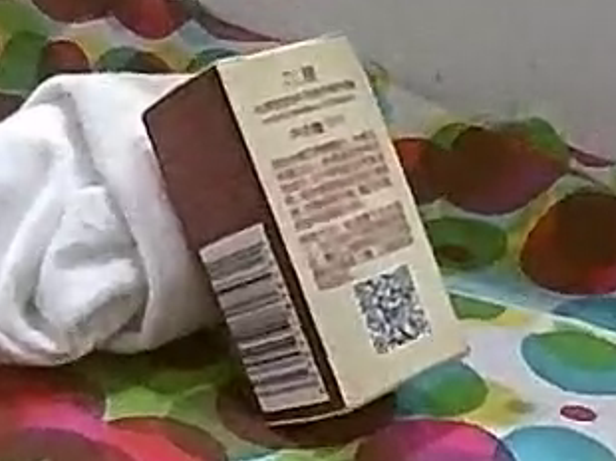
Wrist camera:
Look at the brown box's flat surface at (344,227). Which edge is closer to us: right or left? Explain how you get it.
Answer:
Normal (right, down, forward): (0.48, -0.16, -0.86)
Result: left
